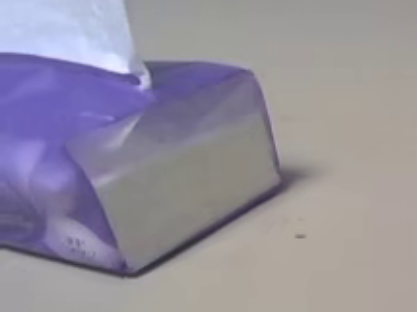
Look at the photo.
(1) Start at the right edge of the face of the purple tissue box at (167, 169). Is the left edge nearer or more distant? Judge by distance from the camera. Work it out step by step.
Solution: Normal (right, down, forward): x=0.67, y=0.02, z=-0.74
Result: Nearer.
